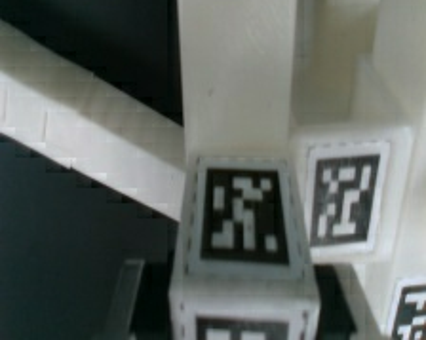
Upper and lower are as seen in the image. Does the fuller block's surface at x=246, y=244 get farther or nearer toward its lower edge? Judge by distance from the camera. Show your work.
Normal (right, down, forward): (0.01, -0.80, -0.60)
Result: nearer
